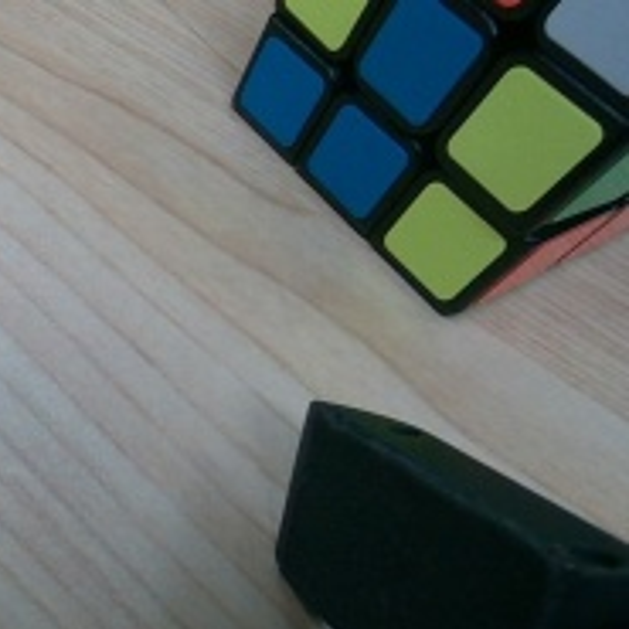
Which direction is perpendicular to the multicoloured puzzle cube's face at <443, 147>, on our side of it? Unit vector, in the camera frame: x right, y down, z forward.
x=-0.68, y=0.35, z=-0.64
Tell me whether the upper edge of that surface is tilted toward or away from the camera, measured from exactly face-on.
toward the camera
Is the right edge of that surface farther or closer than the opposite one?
closer
